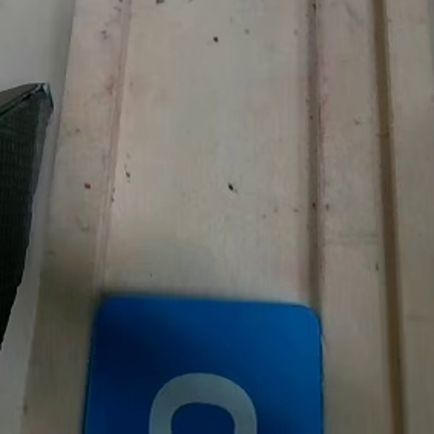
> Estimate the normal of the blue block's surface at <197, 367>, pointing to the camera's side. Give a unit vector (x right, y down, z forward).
[-0.06, -0.16, -0.99]
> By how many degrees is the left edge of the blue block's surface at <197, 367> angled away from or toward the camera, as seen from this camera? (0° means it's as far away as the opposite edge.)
5° away
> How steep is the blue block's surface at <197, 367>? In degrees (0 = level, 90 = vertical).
3°
